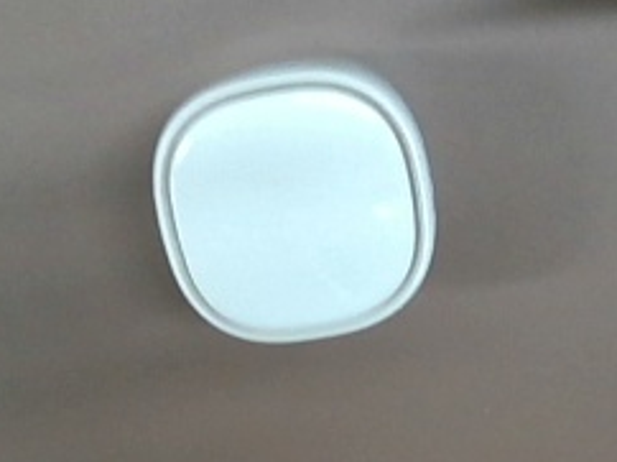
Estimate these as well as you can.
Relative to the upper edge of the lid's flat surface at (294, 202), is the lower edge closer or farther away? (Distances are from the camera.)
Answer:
Farther away
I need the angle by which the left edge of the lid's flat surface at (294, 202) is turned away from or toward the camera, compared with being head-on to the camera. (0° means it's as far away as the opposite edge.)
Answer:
Away by 6 degrees
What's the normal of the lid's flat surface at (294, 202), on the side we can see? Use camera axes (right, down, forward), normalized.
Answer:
(-0.08, 0.22, -0.97)
